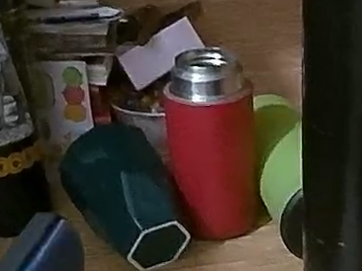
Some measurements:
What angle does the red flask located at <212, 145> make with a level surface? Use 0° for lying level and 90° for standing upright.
85 degrees
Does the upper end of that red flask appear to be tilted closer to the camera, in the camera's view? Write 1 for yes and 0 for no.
1
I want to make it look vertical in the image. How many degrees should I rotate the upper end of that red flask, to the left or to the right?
turn it right by 7 degrees
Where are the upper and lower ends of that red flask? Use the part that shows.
<202, 48> and <224, 241>
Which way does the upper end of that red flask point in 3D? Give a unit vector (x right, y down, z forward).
[-0.11, -0.93, -0.35]
